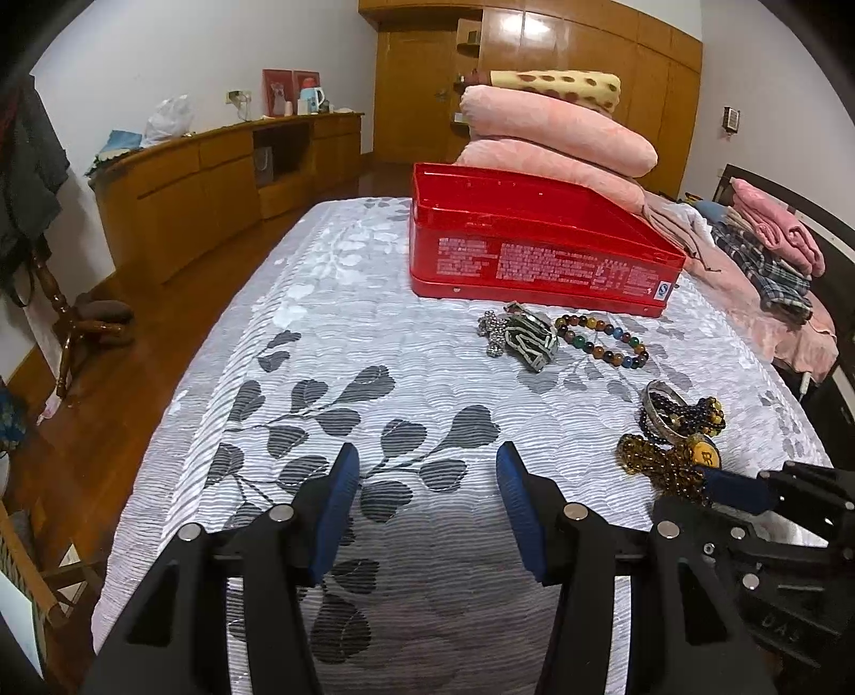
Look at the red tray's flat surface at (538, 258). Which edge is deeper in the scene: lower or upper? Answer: the lower edge
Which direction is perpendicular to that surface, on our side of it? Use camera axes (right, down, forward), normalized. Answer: (0.04, 0.64, -0.77)
